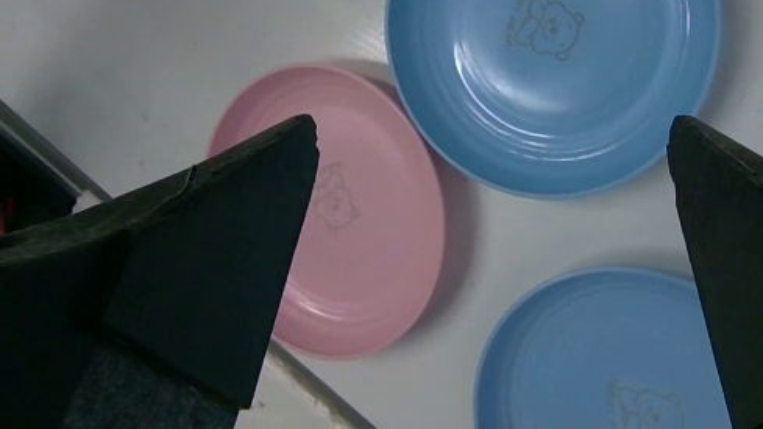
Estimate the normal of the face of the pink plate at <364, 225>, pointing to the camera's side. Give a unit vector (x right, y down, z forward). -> [-0.57, 0.24, -0.78]
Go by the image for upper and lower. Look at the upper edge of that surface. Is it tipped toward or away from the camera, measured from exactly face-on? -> toward
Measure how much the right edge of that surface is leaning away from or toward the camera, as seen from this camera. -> toward by 38 degrees
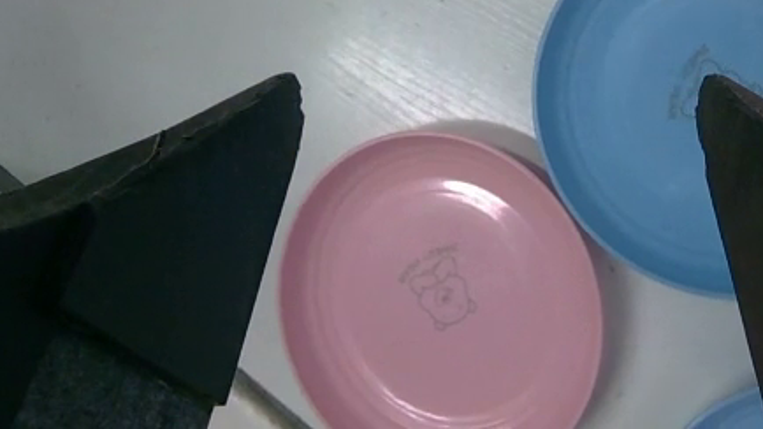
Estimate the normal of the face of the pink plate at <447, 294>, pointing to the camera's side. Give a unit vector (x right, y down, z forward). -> [-0.47, 0.21, -0.86]
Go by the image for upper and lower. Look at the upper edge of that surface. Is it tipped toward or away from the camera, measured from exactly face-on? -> toward
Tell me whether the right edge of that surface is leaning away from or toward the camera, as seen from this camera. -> toward
